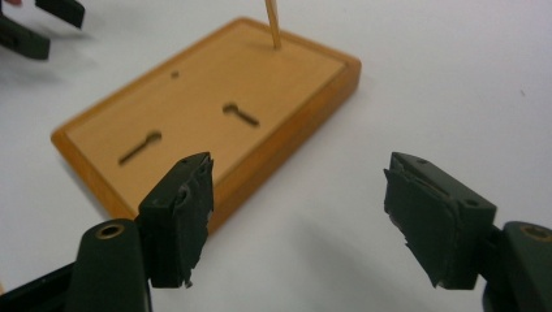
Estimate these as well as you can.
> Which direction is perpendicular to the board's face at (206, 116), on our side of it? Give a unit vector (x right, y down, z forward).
(-0.08, -0.59, -0.80)
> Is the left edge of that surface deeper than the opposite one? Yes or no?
Yes.
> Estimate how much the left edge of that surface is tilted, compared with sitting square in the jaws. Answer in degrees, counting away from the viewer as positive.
5
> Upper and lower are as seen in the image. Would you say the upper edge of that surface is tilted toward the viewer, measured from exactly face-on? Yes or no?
No.
